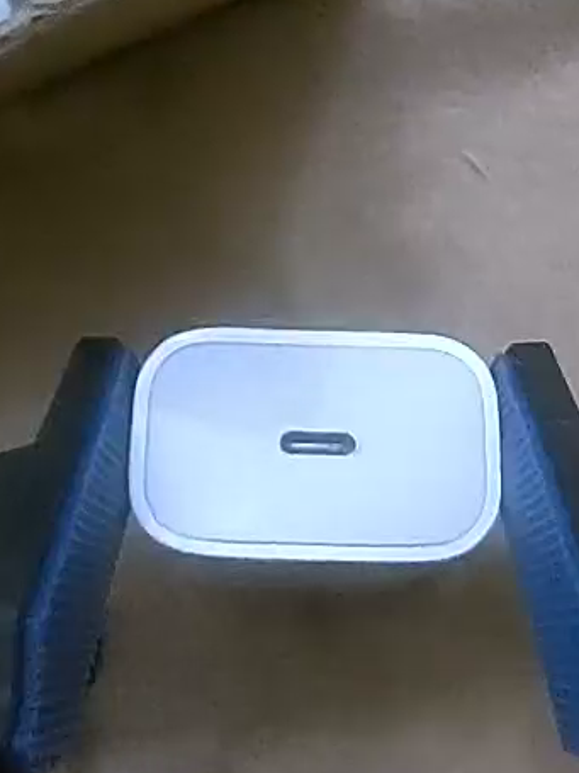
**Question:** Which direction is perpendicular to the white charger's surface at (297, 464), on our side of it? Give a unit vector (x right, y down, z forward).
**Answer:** x=-0.11, y=0.14, z=-0.98

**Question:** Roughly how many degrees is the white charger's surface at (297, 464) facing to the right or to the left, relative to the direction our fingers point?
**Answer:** 5° left

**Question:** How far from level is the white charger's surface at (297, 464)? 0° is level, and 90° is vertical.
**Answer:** 19°

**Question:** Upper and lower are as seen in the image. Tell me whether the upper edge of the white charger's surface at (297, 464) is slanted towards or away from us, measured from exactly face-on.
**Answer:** towards

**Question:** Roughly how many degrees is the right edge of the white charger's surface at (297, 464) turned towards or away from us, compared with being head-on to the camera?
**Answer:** 6° towards

